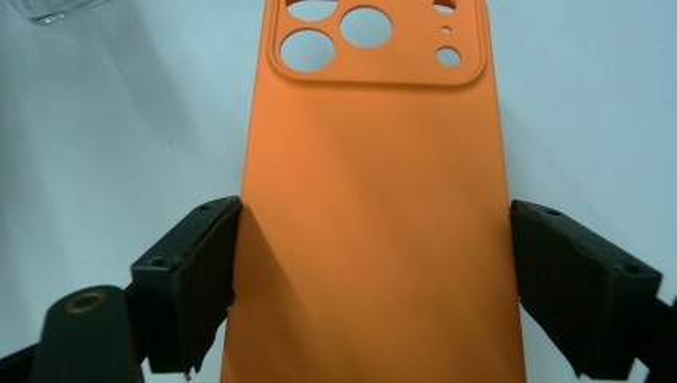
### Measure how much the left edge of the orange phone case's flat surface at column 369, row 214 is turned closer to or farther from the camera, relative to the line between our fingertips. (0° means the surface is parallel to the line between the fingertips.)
farther from the camera by 2 deg

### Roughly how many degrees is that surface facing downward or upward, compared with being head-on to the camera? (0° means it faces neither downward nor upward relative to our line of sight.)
upward by 11 deg

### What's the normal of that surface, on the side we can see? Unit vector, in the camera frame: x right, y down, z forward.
[-0.03, -0.26, -0.97]

